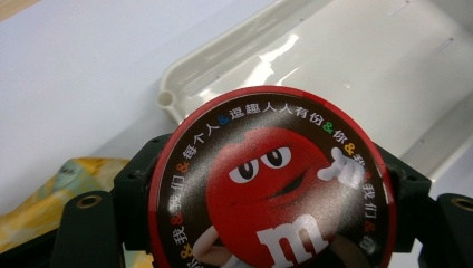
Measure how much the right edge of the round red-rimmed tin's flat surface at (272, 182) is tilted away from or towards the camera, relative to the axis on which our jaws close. away by 2 deg
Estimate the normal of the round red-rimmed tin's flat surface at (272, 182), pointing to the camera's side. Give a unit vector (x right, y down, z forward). (0.04, -0.16, -0.99)
